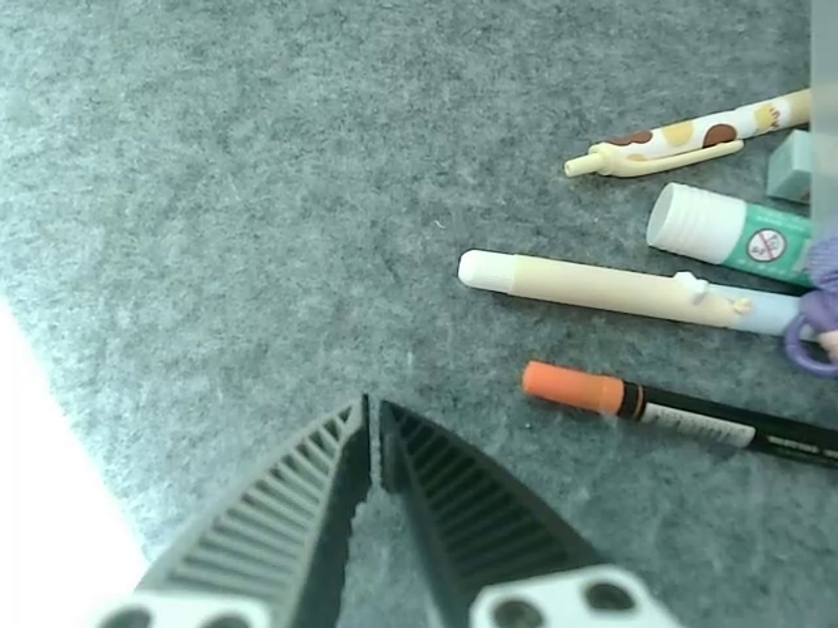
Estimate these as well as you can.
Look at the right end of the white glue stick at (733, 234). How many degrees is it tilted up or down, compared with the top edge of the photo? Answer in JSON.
{"direction": "down", "degrees": 17}
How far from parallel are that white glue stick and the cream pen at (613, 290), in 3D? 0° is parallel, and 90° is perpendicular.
10 degrees.
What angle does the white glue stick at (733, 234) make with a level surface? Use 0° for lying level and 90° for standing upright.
0 degrees.
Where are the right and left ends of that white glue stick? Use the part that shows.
(822, 262) and (652, 210)
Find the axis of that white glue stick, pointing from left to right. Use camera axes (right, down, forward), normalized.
x=0.94, y=0.32, z=-0.12
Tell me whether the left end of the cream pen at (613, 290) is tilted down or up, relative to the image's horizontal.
Up.
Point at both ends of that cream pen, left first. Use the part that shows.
(459, 267) and (796, 318)
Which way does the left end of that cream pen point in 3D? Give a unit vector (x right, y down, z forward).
x=-0.99, y=-0.16, z=0.05
